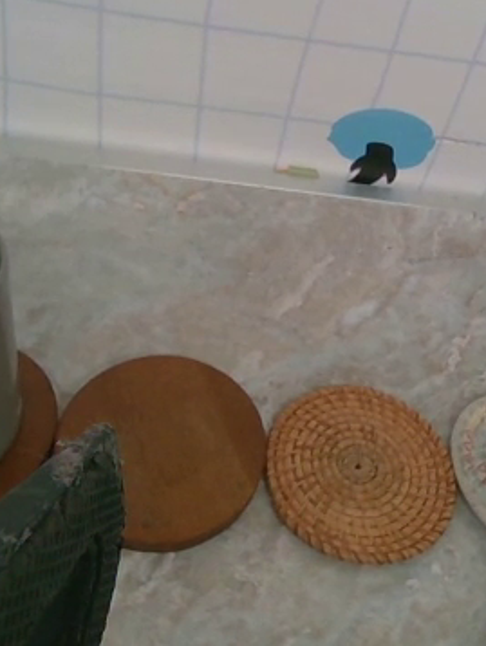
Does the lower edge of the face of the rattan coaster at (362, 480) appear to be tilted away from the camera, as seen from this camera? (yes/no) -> No.
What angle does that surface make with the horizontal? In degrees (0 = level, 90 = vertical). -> 0 degrees.
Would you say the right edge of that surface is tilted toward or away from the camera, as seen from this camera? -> Away from the camera.
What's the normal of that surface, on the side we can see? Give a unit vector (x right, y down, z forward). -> [0.13, -0.65, -0.75]
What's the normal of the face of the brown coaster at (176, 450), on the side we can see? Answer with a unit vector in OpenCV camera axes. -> [0.13, -0.64, -0.76]
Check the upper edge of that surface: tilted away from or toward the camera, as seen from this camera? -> Away from the camera.
